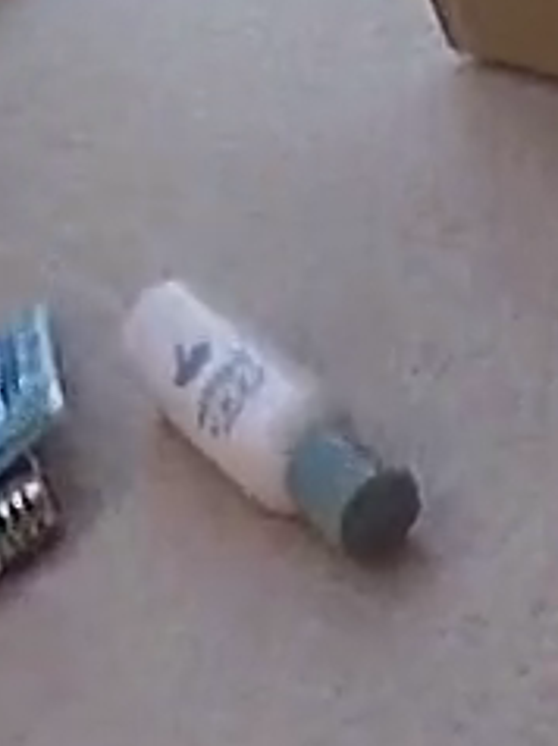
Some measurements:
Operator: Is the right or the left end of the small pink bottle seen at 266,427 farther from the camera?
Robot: the left end
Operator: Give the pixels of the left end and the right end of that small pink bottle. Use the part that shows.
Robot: 131,303 and 404,549
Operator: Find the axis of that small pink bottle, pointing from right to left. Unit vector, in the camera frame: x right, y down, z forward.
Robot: [-0.54, -0.45, 0.71]
